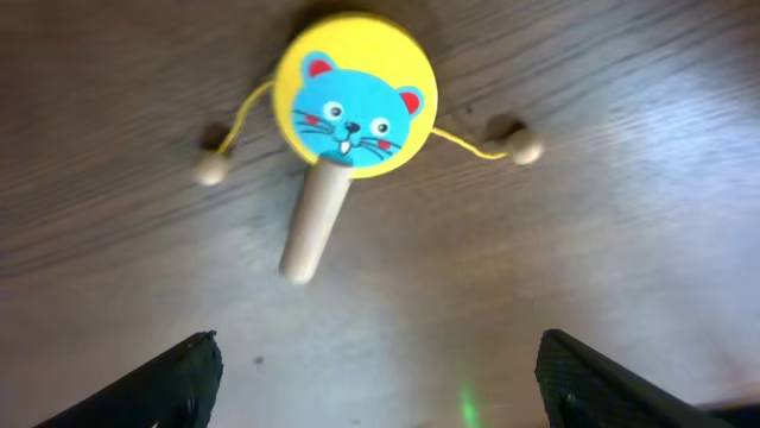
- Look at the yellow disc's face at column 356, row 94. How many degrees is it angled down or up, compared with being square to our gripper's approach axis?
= 10 deg down.
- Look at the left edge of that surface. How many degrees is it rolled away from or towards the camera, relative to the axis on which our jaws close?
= 2 deg towards the camera.
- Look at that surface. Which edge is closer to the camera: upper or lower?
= The upper edge.
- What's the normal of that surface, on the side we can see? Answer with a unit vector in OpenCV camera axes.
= x=0.02, y=0.59, z=-0.81
